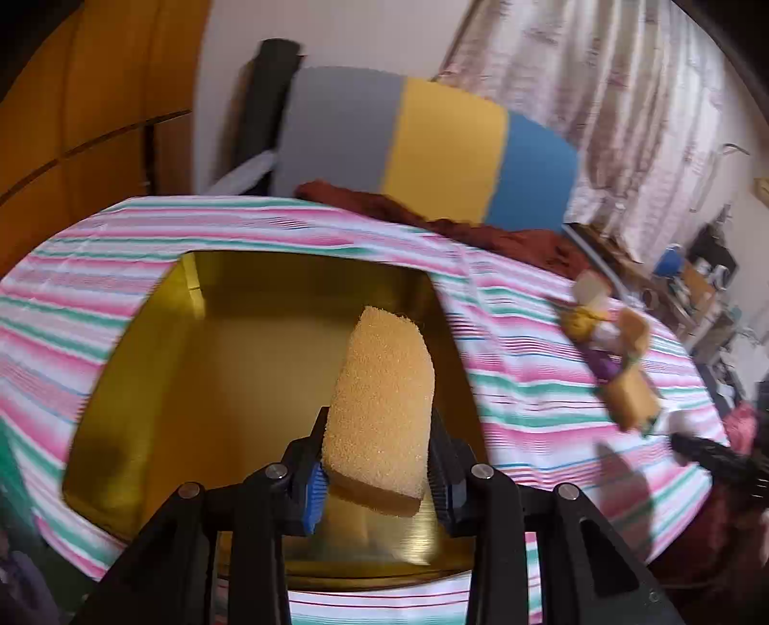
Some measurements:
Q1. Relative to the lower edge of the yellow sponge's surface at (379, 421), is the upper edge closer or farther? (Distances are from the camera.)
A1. farther

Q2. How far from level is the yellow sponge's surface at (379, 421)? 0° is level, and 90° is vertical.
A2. 7 degrees

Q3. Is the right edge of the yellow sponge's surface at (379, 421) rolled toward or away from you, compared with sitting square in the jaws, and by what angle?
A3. away by 6 degrees

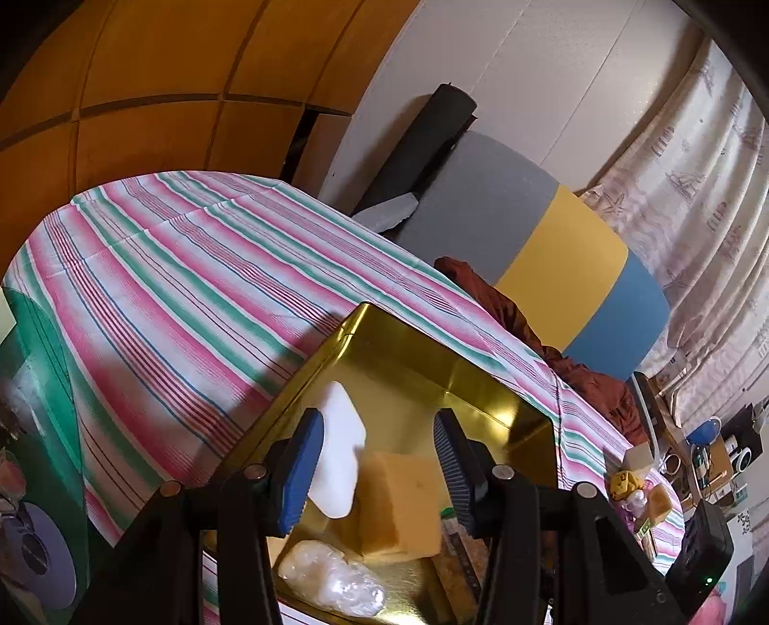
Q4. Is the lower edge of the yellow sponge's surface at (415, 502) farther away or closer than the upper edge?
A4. closer

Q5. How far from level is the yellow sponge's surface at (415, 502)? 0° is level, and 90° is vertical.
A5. 13 degrees

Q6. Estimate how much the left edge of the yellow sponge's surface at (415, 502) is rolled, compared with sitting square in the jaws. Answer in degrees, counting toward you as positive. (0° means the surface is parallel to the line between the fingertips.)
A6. 33

